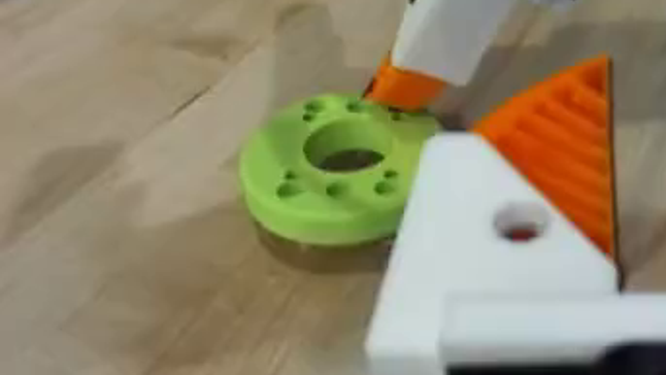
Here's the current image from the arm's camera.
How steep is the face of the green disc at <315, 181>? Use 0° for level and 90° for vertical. 5°
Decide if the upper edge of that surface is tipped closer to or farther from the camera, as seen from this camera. farther
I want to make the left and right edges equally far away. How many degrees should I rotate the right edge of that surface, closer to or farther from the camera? turn it 4° farther from the camera
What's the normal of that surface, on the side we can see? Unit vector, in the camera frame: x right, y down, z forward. [-0.04, -0.69, -0.72]
